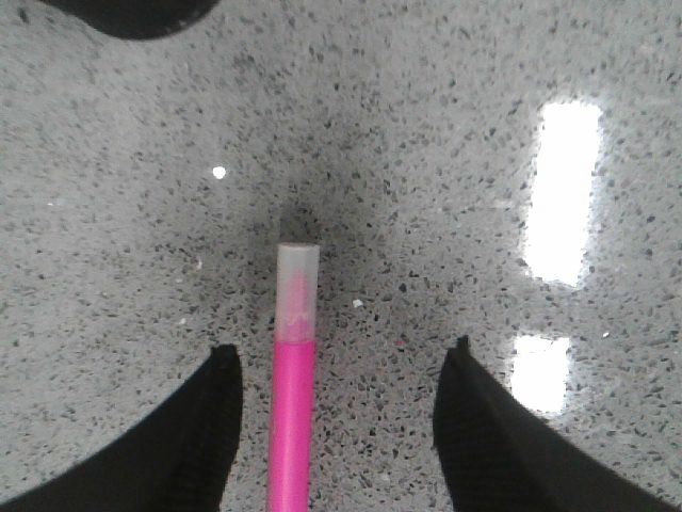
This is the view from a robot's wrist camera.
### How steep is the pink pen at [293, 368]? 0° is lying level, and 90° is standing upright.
2 deg

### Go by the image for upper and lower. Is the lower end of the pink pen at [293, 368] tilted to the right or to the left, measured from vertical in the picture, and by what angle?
to the left by 3 deg

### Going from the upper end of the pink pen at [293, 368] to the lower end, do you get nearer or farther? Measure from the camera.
farther

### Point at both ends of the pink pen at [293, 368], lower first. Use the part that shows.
[287, 511] and [299, 244]

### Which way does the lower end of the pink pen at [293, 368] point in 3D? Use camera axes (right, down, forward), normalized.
x=-0.05, y=0.99, z=0.09

